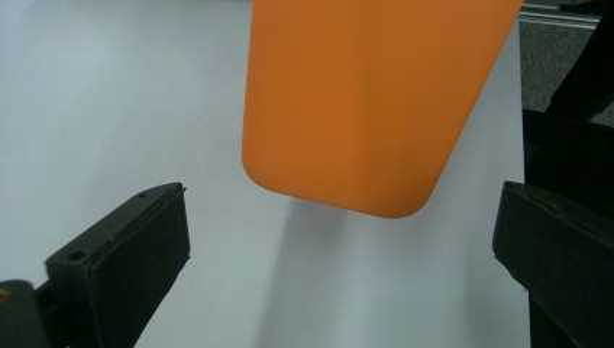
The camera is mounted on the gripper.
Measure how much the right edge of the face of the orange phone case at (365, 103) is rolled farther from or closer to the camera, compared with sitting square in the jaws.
closer by 8 deg

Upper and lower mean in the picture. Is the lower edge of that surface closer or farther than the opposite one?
farther

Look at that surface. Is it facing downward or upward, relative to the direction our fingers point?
down

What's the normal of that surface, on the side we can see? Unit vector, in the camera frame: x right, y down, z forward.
(-0.15, 0.50, -0.85)

